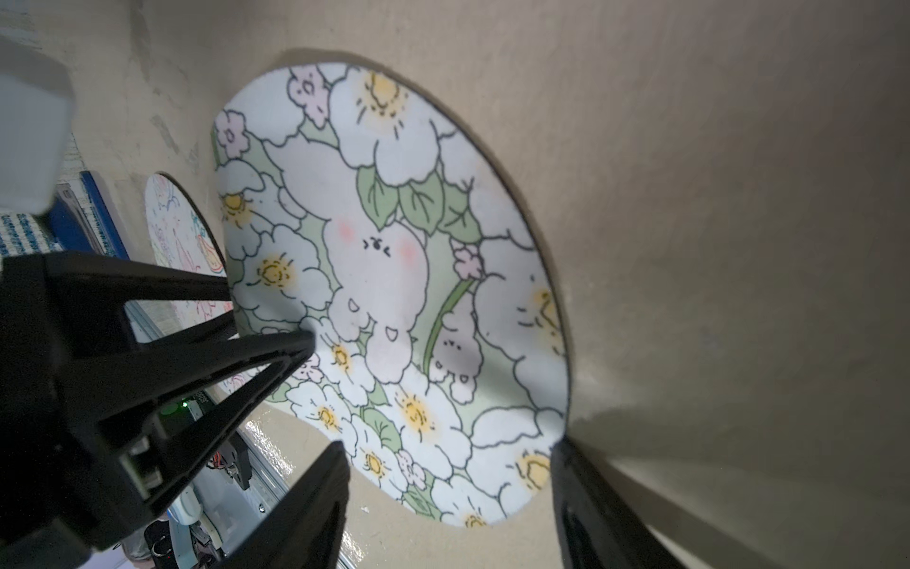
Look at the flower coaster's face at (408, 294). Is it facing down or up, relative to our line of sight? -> down
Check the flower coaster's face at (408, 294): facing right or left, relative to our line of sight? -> left
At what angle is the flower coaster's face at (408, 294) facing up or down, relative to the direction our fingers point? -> up by 2 deg
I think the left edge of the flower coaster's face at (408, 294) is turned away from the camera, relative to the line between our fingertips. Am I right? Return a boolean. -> true
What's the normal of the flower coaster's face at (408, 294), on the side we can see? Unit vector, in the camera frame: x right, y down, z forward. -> x=-0.53, y=0.35, z=-0.77
